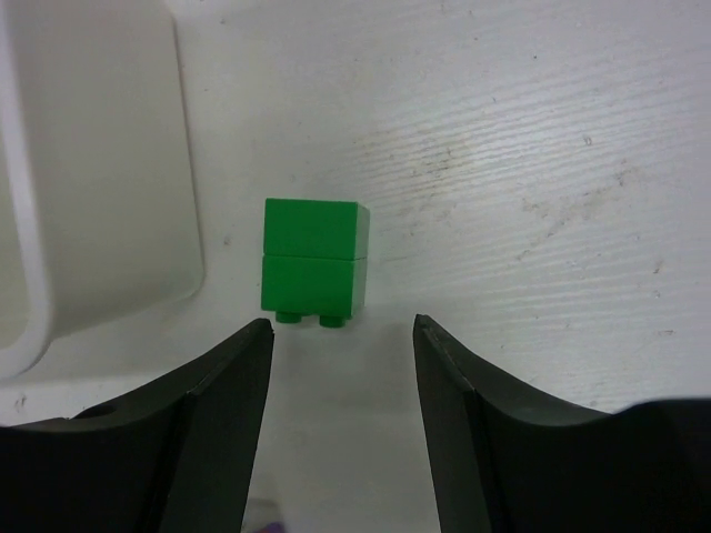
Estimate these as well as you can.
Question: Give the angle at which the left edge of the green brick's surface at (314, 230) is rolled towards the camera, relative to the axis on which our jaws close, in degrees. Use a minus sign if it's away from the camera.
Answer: -7

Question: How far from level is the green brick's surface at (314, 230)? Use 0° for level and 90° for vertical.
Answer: 1°

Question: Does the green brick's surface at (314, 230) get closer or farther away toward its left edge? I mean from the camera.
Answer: farther away

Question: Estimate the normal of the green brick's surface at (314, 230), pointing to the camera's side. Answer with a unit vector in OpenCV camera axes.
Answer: x=-0.13, y=0.05, z=-0.99

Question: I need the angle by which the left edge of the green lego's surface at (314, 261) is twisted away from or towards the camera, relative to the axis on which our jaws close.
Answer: 7° away

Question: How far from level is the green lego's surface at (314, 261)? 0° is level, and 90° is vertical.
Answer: 1°

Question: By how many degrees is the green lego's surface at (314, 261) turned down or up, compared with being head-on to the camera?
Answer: 2° down

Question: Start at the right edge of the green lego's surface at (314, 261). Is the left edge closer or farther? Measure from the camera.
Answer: farther

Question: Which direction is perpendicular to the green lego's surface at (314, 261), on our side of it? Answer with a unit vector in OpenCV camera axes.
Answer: x=-0.13, y=0.05, z=-0.99

